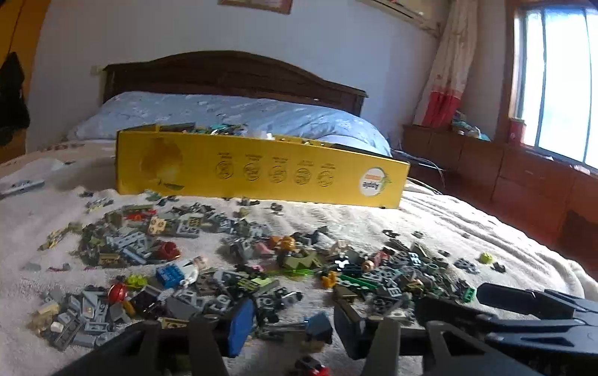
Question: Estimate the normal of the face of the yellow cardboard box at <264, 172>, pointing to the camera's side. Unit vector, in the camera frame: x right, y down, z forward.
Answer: x=0.32, y=0.31, z=-0.89

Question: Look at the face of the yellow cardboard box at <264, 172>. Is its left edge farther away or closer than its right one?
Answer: closer

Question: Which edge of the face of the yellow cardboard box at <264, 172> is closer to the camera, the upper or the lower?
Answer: upper

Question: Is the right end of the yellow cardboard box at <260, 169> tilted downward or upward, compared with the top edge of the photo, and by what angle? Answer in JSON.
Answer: {"direction": "down", "degrees": 5}

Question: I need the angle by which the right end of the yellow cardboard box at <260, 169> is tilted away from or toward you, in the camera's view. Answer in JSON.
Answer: {"direction": "away", "degrees": 18}

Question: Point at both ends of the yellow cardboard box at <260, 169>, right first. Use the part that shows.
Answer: <406, 187> and <115, 163>

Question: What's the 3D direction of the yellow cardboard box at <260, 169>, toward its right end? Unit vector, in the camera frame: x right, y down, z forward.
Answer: x=0.93, y=0.08, z=0.37

